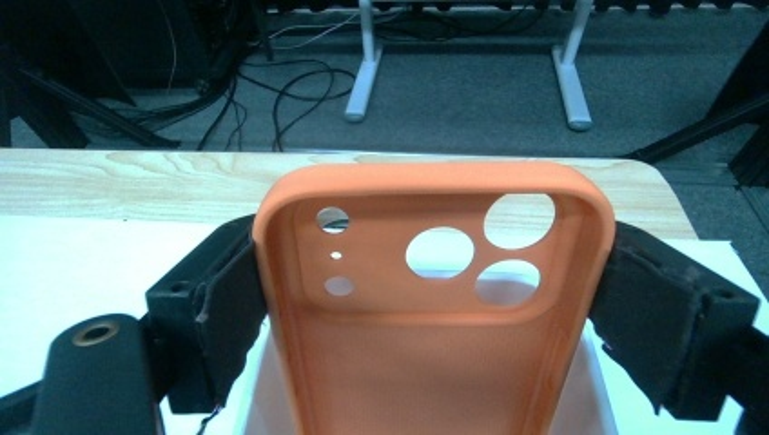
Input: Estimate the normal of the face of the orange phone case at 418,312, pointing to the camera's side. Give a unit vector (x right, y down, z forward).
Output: [-0.03, 0.41, -0.91]
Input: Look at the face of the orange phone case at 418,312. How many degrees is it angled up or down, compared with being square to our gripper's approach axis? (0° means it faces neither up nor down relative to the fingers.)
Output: 6 degrees down
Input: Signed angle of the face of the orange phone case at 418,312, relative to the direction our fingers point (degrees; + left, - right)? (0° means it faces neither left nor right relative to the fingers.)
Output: 2
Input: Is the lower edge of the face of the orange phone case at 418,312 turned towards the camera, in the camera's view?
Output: no
